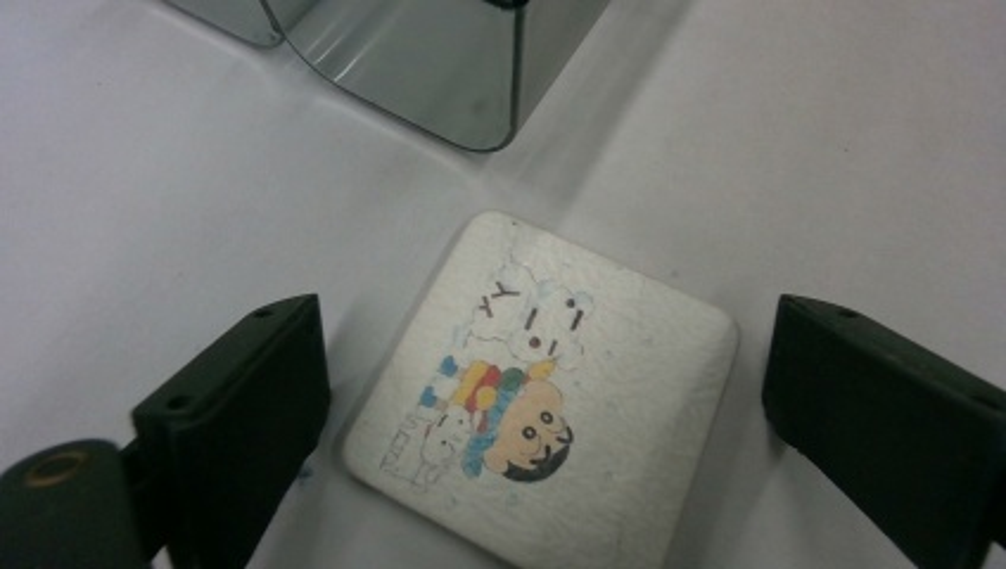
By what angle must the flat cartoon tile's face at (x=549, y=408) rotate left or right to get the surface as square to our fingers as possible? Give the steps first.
Normal (right, down, forward): (0.00, -0.37, -0.93)
Fingers: (0.00, -0.30, 0.95)
Result: 0°.
